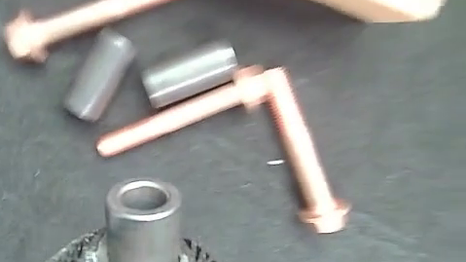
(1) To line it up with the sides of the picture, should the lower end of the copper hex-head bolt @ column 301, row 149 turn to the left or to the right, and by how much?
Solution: Turn it 20° left.
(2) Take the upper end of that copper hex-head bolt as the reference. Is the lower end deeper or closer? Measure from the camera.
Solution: Deeper.
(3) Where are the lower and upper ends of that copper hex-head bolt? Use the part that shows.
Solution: column 331, row 232 and column 271, row 68
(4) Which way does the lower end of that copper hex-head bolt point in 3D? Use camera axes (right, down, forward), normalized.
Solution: [0.37, 0.89, 0.26]
